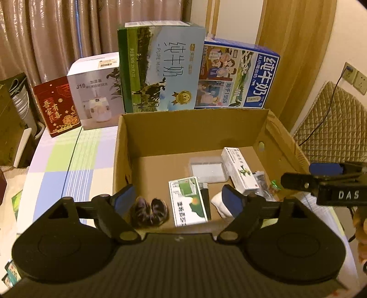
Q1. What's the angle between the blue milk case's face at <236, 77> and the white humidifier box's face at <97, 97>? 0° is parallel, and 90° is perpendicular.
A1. 7°.

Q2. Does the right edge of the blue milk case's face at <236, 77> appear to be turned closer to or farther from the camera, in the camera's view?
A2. Farther from the camera.

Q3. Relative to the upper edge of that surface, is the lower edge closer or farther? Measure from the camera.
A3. Farther.

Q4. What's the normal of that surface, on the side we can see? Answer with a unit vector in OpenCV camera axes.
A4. [0.16, 0.73, -0.66]

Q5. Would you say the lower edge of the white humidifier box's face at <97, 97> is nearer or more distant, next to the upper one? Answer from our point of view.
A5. More distant.

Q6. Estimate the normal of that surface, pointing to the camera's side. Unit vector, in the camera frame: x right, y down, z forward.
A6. [0.27, 0.73, -0.62]

